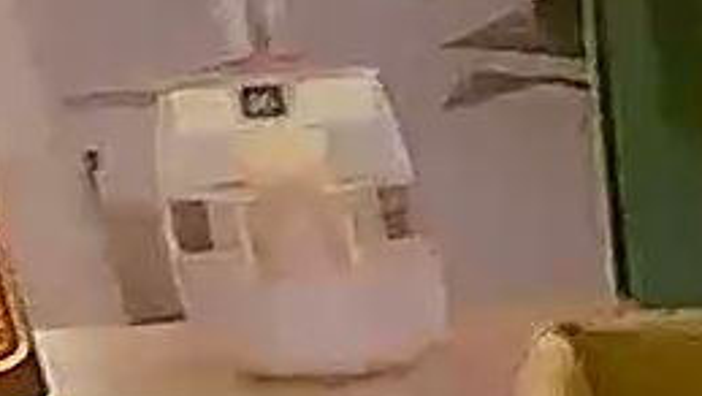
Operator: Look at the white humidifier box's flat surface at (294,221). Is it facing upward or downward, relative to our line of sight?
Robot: downward
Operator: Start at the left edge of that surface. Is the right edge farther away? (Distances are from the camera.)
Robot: no
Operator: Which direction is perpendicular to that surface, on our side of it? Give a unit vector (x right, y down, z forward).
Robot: [-0.13, 0.61, -0.78]
